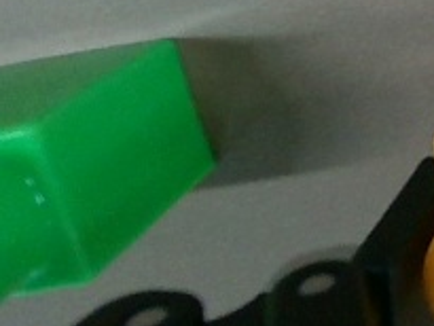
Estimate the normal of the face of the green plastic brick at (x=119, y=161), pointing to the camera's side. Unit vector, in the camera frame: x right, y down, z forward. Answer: (0.80, -0.12, -0.59)
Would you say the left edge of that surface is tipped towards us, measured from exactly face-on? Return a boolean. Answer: true
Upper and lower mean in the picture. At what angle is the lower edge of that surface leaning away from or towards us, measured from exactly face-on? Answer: 10° towards
